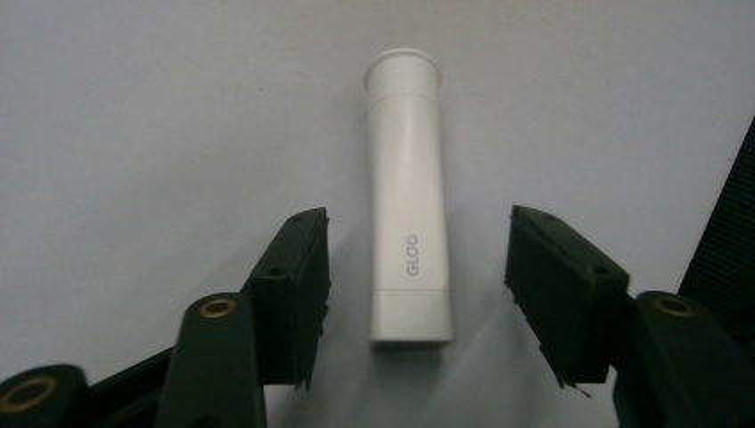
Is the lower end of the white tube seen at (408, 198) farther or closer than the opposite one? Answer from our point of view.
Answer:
closer
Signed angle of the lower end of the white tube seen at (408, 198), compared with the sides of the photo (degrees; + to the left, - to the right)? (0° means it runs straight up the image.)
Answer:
-2
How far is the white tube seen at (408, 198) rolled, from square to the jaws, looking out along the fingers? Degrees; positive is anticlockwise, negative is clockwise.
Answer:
0
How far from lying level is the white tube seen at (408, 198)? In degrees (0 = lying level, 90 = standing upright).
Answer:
4 deg
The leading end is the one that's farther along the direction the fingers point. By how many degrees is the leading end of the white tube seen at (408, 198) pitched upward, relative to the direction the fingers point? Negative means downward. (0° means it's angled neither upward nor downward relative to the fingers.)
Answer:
49
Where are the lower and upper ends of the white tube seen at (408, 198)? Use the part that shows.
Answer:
(414, 345) and (402, 48)
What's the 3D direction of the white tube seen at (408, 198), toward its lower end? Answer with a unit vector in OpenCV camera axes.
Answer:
[0.00, 0.92, -0.39]
